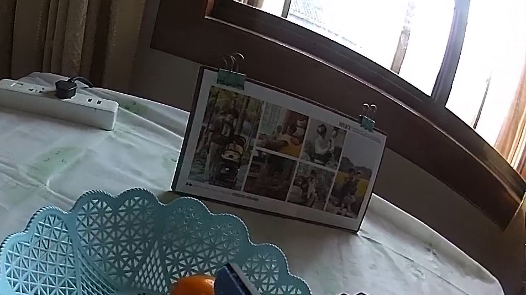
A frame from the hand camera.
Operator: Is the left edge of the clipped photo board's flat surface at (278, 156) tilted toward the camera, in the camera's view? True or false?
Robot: true
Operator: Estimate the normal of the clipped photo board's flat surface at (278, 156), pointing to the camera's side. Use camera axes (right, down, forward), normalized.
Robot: (0.40, 0.18, -0.90)
